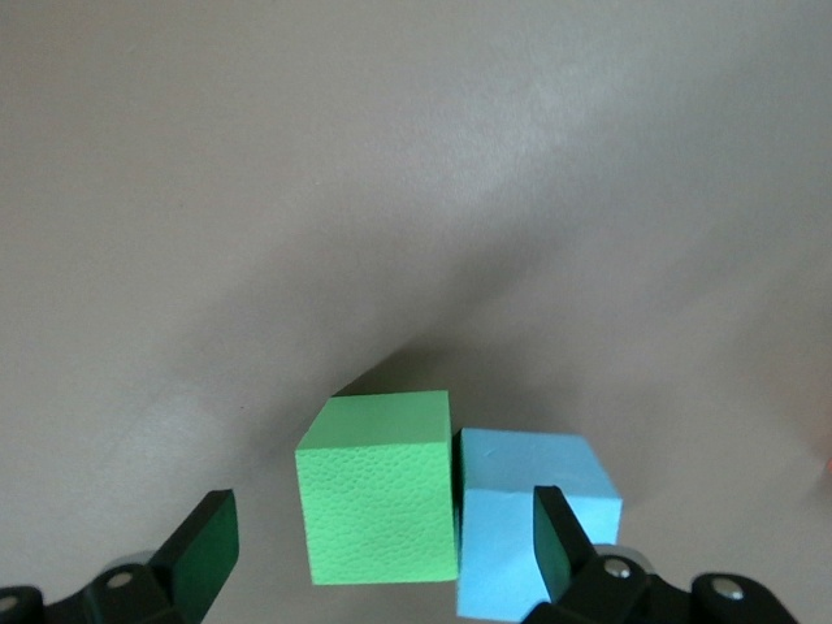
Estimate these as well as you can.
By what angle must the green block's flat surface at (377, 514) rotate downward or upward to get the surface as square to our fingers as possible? turn it 3° upward
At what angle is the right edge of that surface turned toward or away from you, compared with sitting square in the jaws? 4° toward me
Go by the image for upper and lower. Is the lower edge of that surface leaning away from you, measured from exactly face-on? yes
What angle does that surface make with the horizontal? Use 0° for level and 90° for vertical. 1°
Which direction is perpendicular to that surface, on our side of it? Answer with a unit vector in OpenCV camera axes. [-0.07, 0.17, -0.98]
